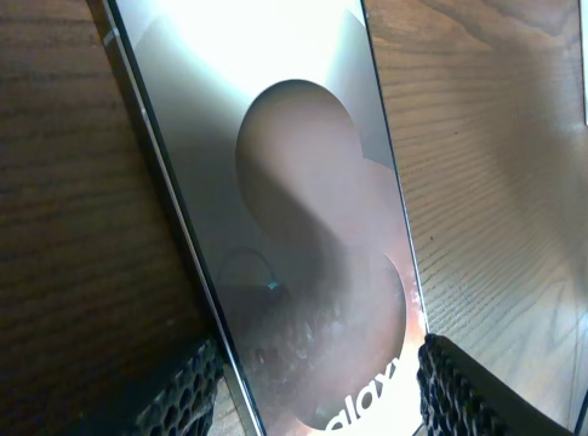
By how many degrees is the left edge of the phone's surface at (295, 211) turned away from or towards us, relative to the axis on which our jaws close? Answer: towards by 43°
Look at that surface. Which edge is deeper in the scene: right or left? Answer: right
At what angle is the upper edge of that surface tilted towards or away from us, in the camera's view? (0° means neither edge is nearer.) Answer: away by 2°
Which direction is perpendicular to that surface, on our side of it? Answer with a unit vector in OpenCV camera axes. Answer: (0.63, -0.01, -0.78)
